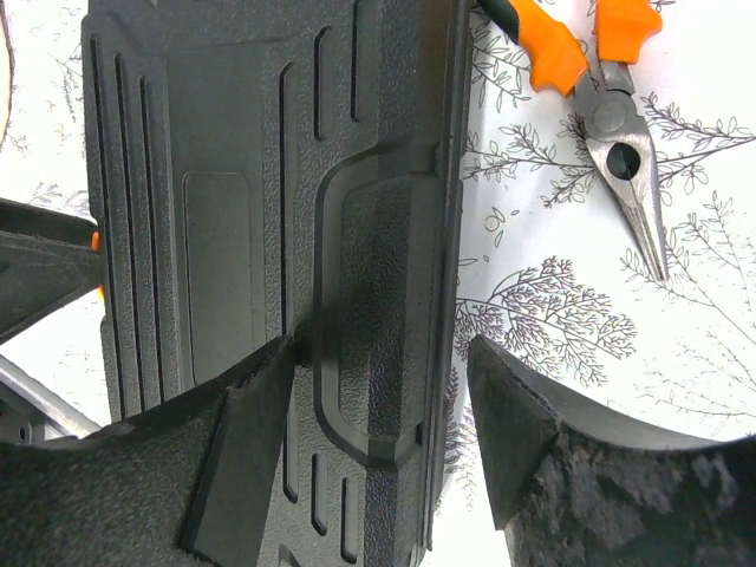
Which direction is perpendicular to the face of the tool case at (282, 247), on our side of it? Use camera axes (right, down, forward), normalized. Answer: (-0.42, 0.16, -0.89)
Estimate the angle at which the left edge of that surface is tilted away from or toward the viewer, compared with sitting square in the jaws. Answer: Away from the viewer by 24 degrees.
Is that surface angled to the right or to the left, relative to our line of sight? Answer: To the left.
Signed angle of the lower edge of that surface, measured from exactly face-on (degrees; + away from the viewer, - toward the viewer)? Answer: 7
